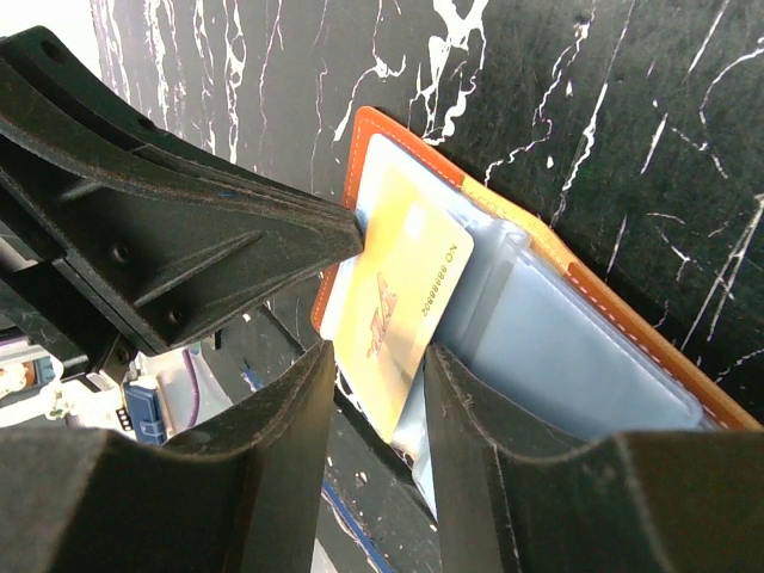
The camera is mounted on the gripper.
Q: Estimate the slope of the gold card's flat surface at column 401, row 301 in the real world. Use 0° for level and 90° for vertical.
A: 11 degrees
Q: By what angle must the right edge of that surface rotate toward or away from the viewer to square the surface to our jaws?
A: turn it 60 degrees away from the viewer
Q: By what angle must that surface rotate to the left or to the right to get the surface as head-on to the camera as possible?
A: turn it 58 degrees right
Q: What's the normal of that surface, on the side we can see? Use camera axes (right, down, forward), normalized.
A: (-0.87, 0.07, -0.49)
